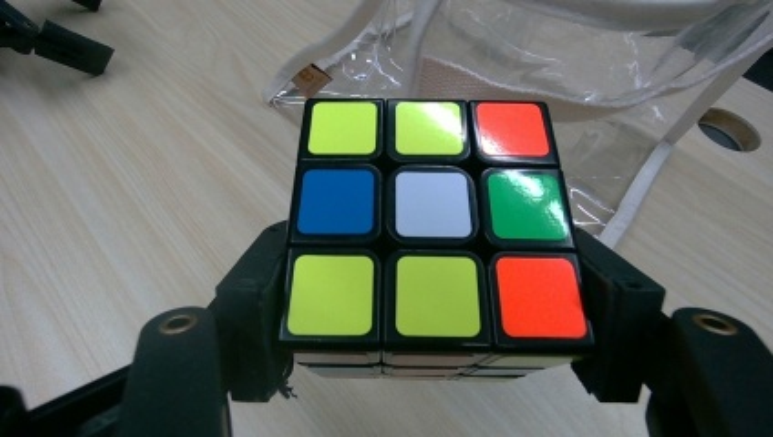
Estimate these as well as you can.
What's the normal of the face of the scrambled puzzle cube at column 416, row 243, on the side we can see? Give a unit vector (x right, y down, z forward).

[0.01, -0.47, -0.88]

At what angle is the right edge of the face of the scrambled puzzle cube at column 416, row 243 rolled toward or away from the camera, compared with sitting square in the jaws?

0 deg

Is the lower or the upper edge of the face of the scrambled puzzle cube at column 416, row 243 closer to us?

The lower edge

